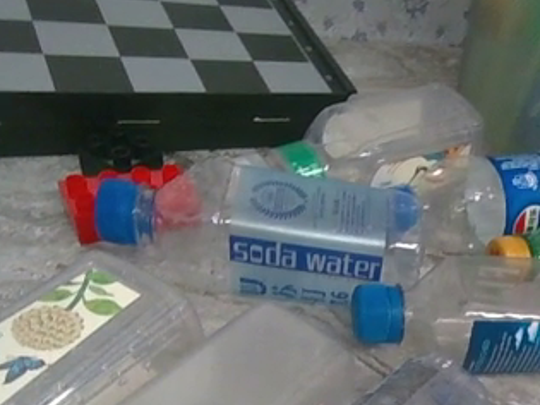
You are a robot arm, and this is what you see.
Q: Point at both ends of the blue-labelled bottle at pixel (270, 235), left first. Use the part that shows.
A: (96, 217) and (421, 250)
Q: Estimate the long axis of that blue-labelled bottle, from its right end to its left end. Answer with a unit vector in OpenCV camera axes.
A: (-0.97, -0.07, 0.21)
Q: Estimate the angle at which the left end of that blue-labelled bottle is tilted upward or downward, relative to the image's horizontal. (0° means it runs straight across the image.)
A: 6 degrees up
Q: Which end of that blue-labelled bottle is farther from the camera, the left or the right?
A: left
